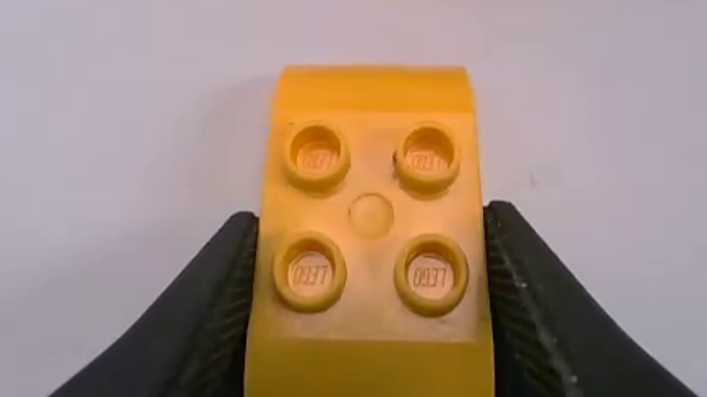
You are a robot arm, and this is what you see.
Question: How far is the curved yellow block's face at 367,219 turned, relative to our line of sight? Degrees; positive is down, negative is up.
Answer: -15

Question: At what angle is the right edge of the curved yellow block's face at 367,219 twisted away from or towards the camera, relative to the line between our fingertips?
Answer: 1° towards

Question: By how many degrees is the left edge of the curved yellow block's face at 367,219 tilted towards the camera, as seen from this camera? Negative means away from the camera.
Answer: -2

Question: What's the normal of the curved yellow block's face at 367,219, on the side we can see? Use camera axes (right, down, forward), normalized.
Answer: [-0.05, -0.29, -0.96]

